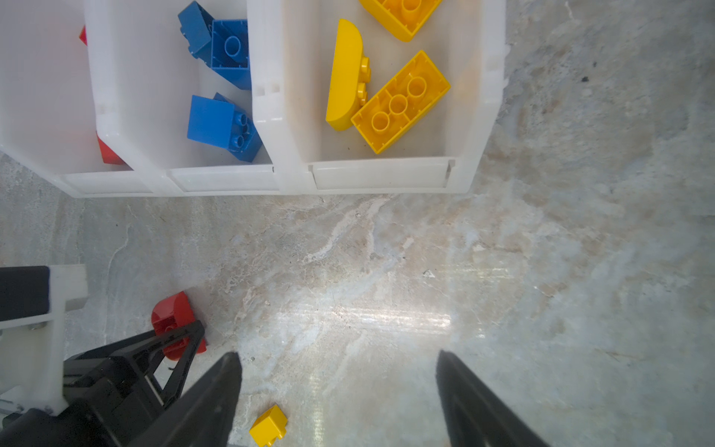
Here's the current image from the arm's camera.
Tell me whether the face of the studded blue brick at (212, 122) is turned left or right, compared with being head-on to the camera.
left
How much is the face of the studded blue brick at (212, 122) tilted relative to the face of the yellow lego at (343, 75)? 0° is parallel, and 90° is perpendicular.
6°
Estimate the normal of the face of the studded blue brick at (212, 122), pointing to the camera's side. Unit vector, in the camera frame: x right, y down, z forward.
x=-0.10, y=0.11, z=-0.99
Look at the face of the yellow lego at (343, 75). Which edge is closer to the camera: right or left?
the right edge
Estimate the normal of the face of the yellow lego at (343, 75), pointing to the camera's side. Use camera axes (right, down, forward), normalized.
x=-0.21, y=0.09, z=-0.97
